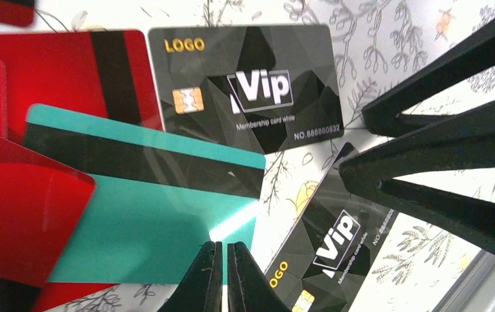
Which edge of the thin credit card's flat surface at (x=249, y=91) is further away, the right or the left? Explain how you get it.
Normal (right, down, forward): (0.48, 0.01, -0.88)
Result: right
